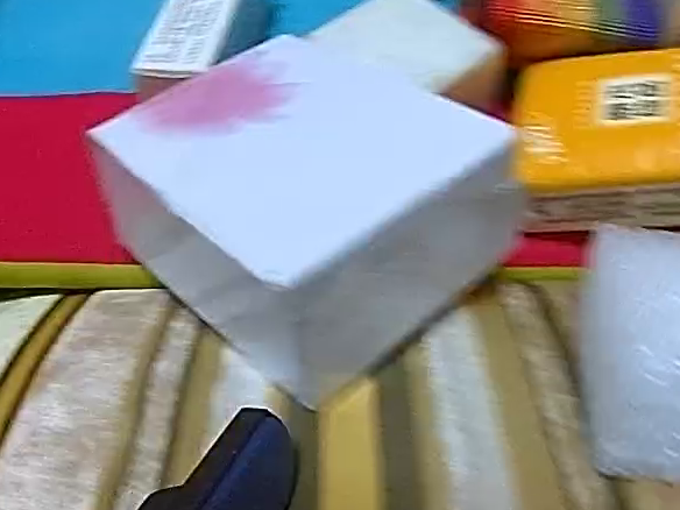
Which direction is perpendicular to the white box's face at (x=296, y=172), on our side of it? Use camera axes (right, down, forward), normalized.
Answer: (-0.14, -0.73, -0.67)
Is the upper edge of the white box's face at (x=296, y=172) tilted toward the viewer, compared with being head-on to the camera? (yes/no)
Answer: No
